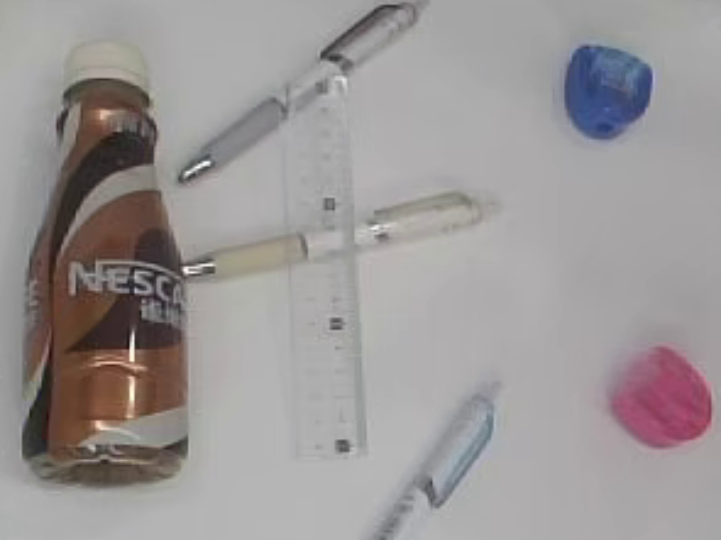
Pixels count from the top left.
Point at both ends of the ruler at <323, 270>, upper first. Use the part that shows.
<312, 75> and <333, 458>
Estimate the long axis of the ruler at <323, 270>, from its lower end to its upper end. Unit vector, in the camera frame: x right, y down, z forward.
x=-0.06, y=-0.95, z=0.31
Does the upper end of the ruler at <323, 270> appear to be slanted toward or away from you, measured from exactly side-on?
Away from me
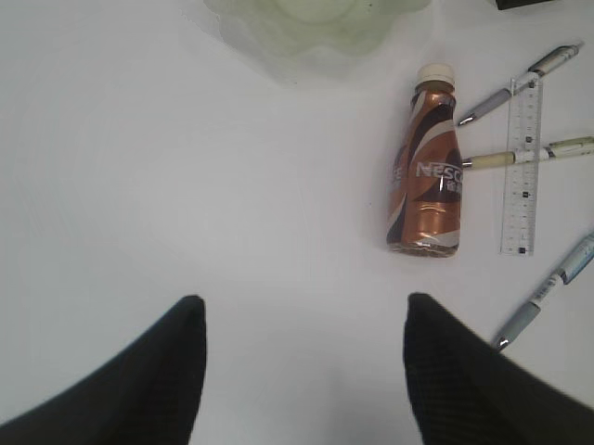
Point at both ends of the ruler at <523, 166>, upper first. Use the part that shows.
<528, 72> and <518, 255>
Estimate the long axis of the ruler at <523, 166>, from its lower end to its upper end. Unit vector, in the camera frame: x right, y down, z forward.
x=0.14, y=-0.98, z=0.13
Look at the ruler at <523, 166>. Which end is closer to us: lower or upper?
The lower end
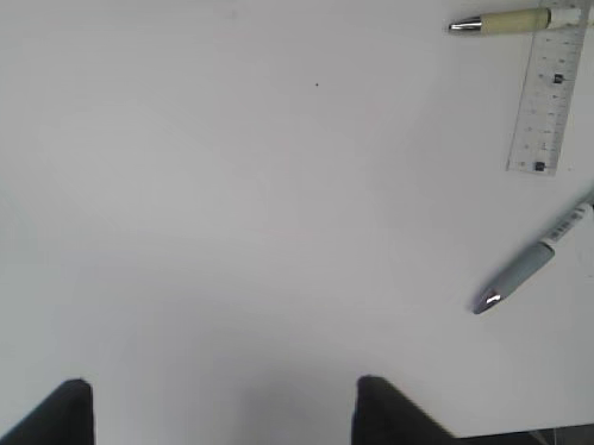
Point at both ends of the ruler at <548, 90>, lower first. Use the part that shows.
<529, 173> and <567, 0>
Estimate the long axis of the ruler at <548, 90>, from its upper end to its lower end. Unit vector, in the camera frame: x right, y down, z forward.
x=-0.20, y=0.98, z=-0.06
